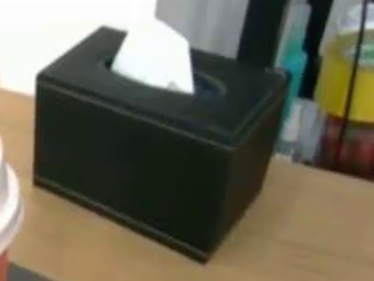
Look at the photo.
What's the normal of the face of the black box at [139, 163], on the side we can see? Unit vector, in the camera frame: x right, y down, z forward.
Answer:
x=-0.38, y=0.37, z=-0.85
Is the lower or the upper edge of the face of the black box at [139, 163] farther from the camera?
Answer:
Lower
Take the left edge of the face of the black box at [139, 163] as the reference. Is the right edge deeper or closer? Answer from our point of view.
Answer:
Closer
